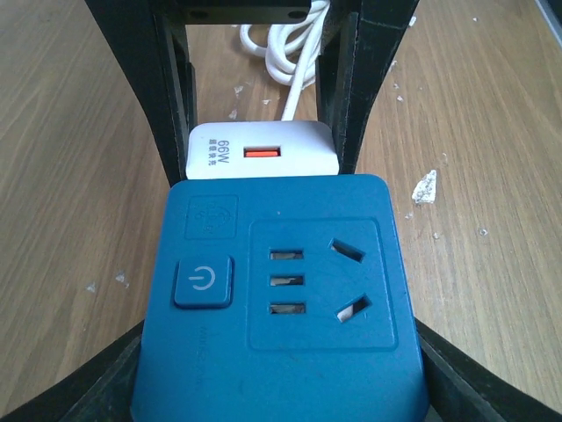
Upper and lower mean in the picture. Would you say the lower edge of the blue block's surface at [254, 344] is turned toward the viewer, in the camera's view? yes
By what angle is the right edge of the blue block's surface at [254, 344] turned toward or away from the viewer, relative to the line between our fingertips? toward by 1°
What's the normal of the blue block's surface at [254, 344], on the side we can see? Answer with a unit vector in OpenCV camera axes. (-0.03, -0.49, -0.87)
